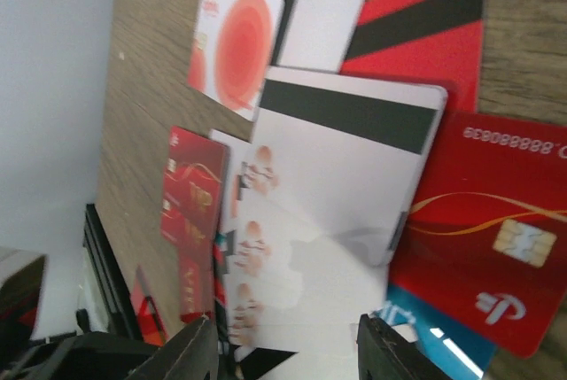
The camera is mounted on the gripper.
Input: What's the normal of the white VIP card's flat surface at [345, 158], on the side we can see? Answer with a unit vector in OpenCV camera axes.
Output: [-0.77, -0.02, -0.63]
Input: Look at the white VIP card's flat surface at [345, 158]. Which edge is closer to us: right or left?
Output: Right.
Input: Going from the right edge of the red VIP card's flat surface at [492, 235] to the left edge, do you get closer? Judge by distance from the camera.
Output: No.
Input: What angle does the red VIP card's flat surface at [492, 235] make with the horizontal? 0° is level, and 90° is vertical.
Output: 0°.
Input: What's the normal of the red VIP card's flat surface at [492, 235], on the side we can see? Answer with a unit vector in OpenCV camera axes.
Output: [-0.77, 0.00, -0.64]
